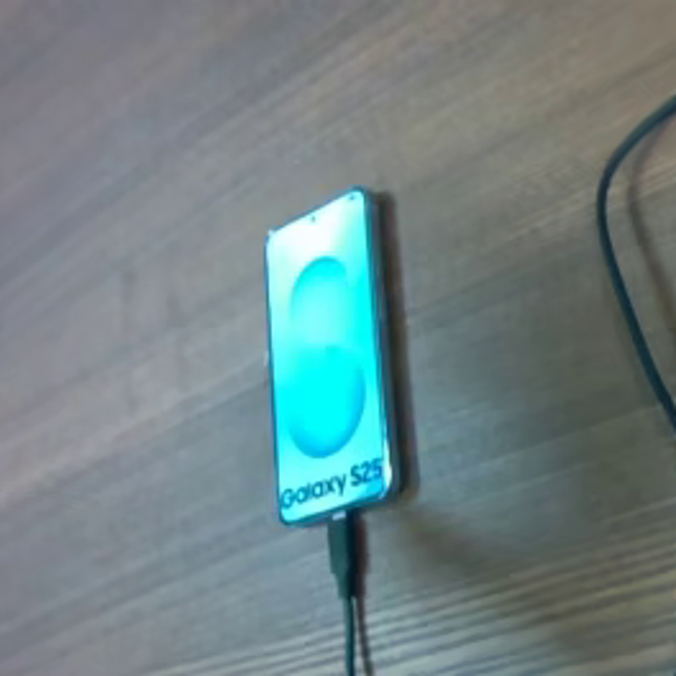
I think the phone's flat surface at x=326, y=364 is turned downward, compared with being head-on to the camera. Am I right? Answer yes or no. No.
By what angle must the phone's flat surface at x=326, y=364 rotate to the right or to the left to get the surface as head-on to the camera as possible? Turn it right by 52°.
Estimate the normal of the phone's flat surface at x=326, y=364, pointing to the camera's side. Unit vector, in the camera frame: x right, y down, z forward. [-0.77, -0.23, -0.60]
